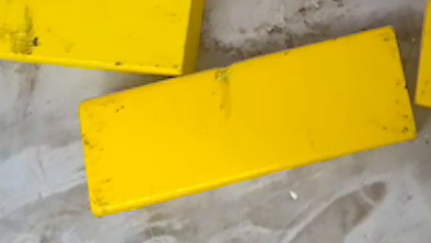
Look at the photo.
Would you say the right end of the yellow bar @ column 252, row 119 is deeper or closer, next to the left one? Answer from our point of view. closer
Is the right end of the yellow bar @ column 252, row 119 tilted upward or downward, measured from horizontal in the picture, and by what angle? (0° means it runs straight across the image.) upward by 16°
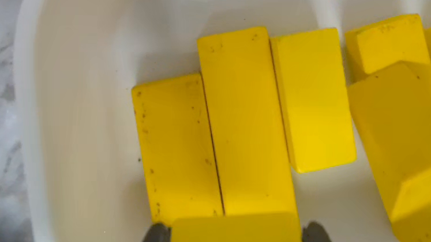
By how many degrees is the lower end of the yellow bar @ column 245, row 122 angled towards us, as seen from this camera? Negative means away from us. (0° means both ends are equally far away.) -14
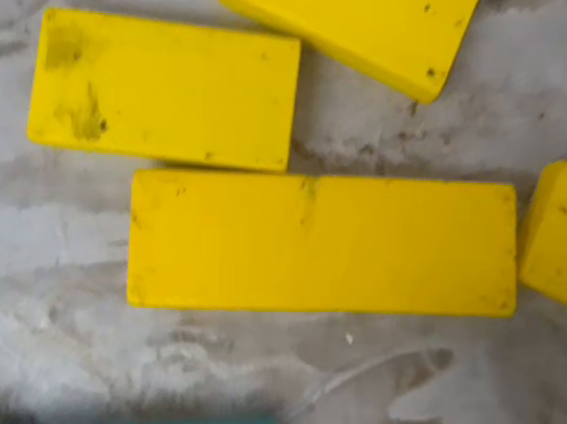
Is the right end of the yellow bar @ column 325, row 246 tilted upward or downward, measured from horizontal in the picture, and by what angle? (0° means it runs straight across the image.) downward by 3°
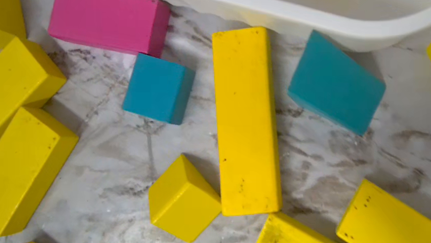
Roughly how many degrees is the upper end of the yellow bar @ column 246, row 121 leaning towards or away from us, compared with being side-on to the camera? away from us by 6°
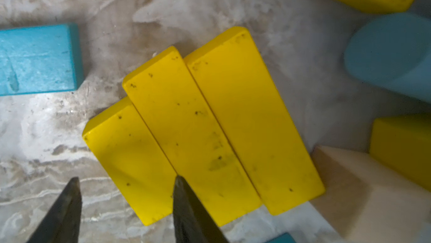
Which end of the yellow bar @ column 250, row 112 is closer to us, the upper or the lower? the upper end
